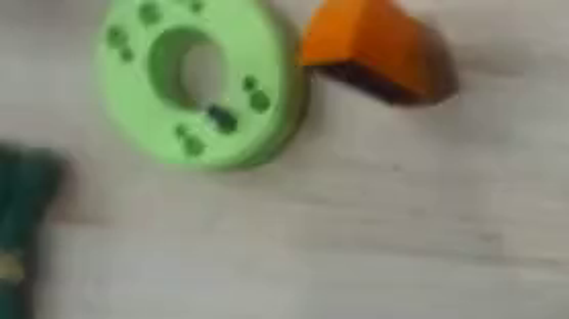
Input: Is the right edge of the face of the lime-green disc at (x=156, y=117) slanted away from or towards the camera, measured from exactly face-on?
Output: Towards
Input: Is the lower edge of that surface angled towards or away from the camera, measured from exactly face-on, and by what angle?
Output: 8° towards
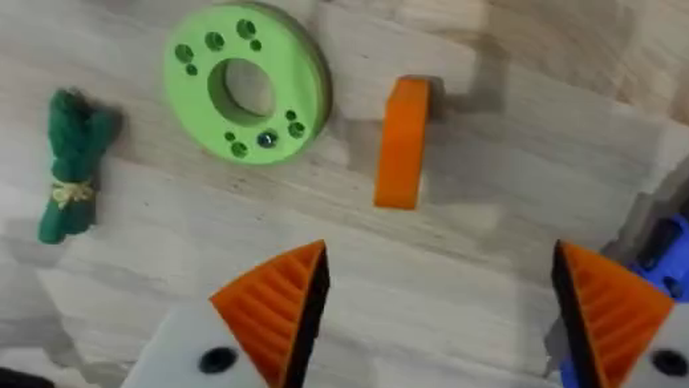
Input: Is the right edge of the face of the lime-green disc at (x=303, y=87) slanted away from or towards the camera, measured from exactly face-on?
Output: Towards
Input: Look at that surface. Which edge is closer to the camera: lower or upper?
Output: Upper
